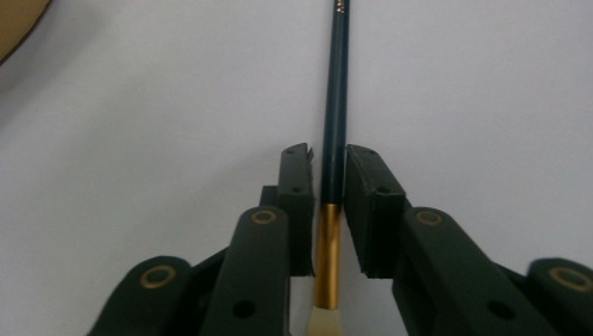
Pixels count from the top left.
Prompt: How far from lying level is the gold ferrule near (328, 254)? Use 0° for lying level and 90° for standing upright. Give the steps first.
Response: Ends: upper (330, 204); lower (326, 308)
Axis, lower to upper (right, down, forward): x=0.05, y=-0.98, z=0.18
Up: x=0.02, y=-0.13, z=-0.99
Result: 3°

